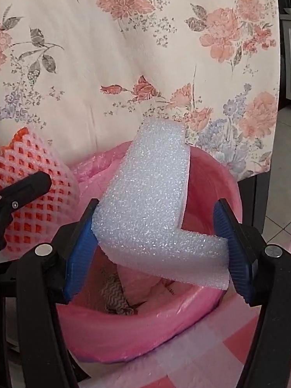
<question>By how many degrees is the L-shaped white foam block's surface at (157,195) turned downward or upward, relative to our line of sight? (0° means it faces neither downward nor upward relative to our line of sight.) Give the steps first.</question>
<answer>Normal (right, down, forward): [-0.07, -0.58, -0.81]
Result: 35 degrees upward.</answer>
